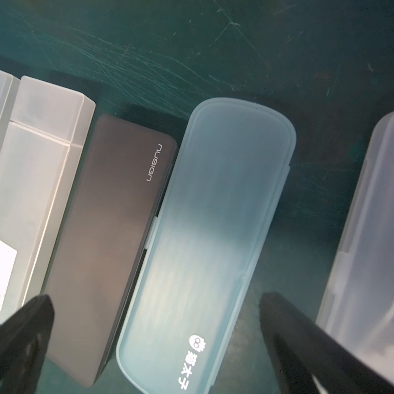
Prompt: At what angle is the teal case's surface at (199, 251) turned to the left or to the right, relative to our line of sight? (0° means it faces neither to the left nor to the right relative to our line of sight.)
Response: 4 degrees to the left

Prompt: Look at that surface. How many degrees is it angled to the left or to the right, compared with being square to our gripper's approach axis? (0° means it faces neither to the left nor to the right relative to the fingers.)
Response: 18 degrees to the left

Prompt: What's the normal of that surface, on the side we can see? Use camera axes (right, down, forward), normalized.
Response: (-0.08, 0.00, -1.00)

